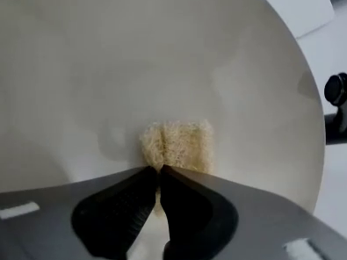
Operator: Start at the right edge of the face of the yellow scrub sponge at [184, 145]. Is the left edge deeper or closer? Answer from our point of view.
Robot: Closer
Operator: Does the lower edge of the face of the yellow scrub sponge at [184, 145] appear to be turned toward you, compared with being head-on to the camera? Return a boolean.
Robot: False
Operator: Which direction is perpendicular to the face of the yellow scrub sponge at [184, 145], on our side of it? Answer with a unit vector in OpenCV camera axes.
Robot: [0.26, 0.11, -0.96]
